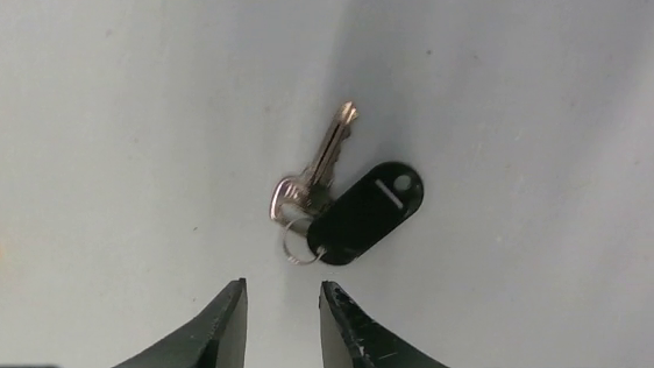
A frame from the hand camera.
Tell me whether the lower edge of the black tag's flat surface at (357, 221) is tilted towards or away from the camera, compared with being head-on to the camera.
away from the camera
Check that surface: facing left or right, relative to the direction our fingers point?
left
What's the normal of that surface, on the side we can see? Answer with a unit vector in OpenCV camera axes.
(-0.18, 0.21, -0.96)
